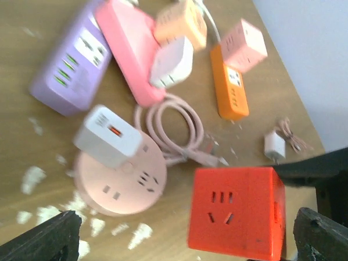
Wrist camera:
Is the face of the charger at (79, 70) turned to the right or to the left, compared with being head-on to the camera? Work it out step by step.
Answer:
Normal (right, down, forward): [0.77, -0.23, -0.60]
Result: right
